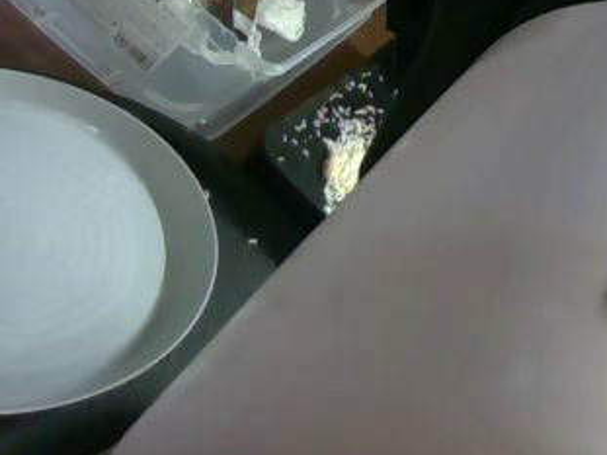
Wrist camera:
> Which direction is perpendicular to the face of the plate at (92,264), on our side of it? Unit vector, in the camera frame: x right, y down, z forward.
x=0.58, y=-0.40, z=-0.71
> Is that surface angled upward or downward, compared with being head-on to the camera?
Up.
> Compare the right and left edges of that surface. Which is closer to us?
Left.
